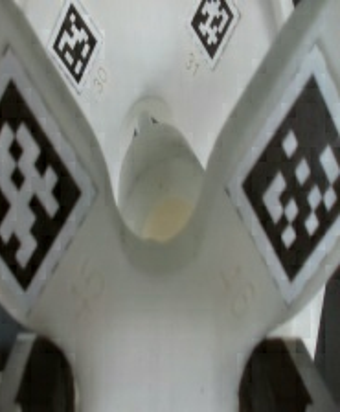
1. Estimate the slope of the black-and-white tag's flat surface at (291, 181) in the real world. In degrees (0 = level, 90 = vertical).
3 degrees
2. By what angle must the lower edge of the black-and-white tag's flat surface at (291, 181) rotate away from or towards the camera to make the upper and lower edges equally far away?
Turn it towards the camera by 21 degrees
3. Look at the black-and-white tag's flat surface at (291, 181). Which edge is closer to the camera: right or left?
The left edge
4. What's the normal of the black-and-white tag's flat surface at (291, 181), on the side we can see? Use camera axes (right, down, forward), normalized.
(0.12, 0.37, -0.92)
